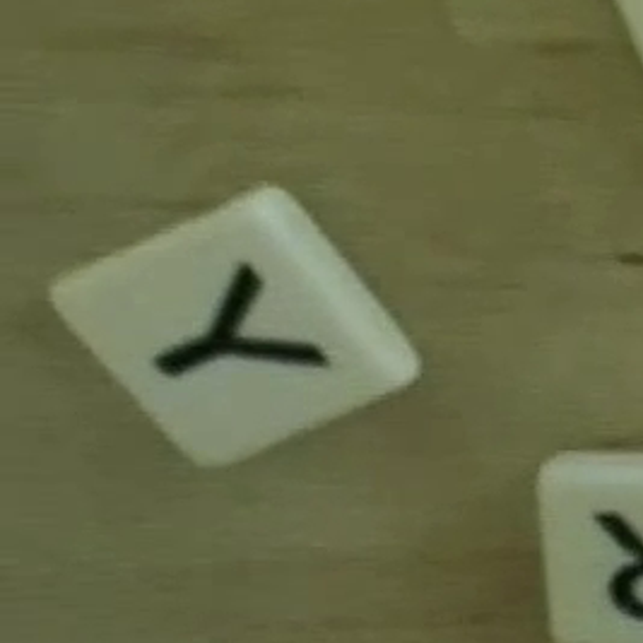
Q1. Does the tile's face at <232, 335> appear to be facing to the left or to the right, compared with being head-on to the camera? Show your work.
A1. Normal (right, down, forward): [-0.38, 0.39, -0.84]
Result: Left

